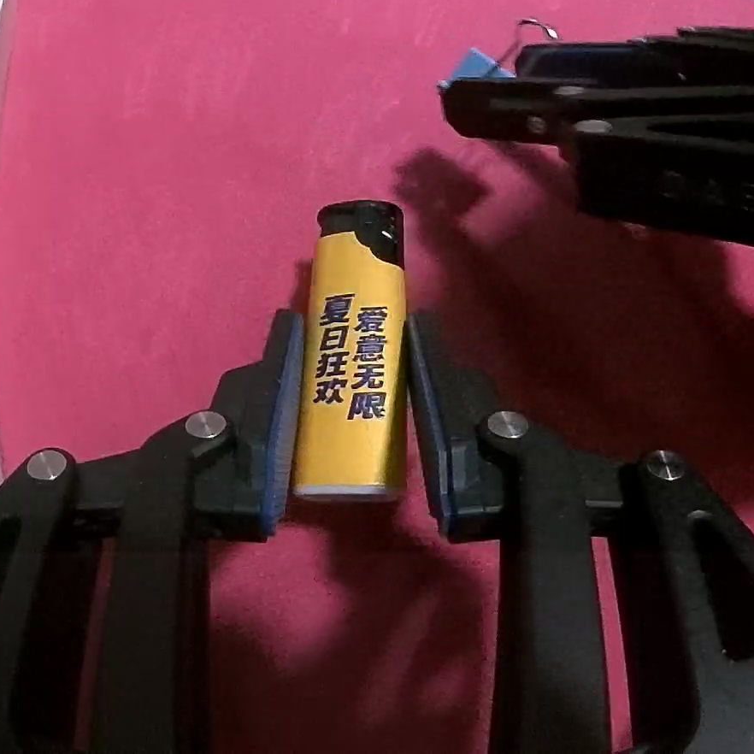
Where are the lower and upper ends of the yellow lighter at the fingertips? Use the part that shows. (343,500) and (366,200)
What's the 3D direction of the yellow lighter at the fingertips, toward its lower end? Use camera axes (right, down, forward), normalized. [-0.05, 0.92, -0.38]
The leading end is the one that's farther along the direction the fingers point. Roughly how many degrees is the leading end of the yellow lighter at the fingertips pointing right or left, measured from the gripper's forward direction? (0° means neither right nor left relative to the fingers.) 5° right
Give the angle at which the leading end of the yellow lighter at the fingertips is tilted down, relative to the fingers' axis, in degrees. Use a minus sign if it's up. -34
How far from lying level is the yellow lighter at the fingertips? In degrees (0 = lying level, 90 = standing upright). 0°
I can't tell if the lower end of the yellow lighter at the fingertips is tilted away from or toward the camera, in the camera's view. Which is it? toward the camera
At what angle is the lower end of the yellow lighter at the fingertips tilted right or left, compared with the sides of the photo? 5° left
